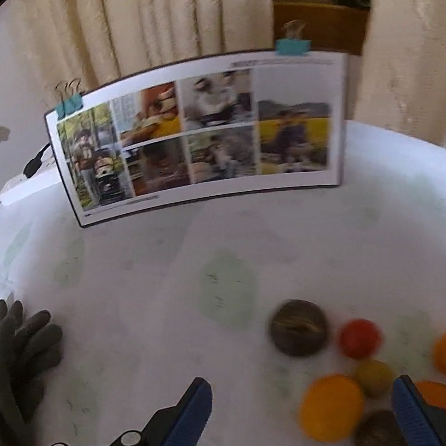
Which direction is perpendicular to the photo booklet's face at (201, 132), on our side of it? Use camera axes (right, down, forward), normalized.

[-0.04, 0.51, -0.86]

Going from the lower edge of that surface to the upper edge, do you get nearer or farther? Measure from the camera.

Nearer

